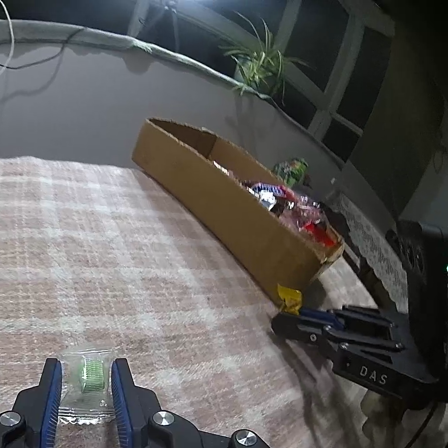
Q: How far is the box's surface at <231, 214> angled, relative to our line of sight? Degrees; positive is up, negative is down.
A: -13
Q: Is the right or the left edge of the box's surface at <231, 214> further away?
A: Left
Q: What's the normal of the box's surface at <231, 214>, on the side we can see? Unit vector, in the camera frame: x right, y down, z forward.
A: (-0.58, 0.21, -0.78)
